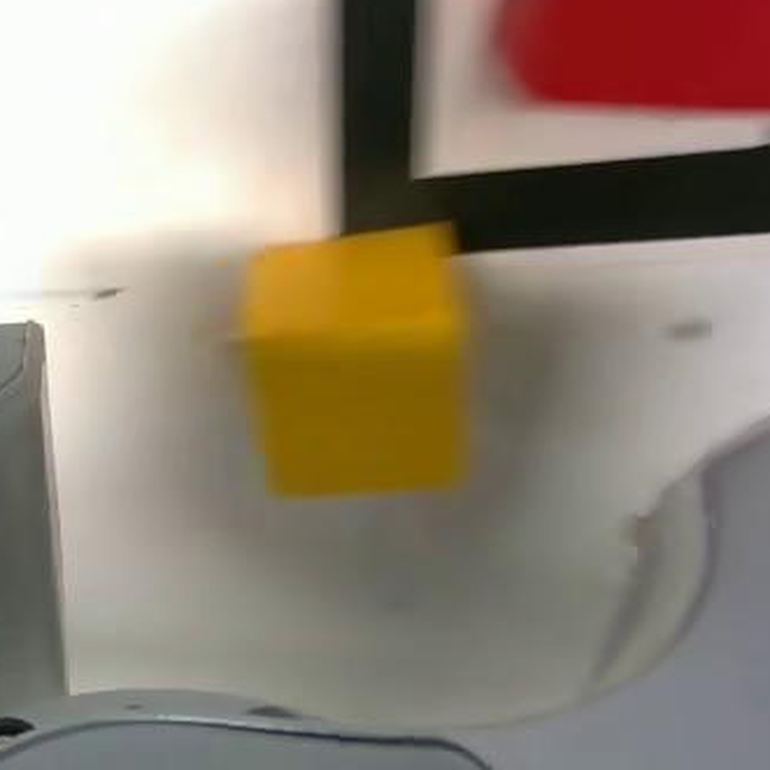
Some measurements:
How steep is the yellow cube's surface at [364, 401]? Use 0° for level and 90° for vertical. 1 degree
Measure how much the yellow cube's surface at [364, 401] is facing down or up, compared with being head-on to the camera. 34 degrees down
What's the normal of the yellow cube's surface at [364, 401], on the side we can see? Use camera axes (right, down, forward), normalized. x=0.08, y=0.55, z=-0.83
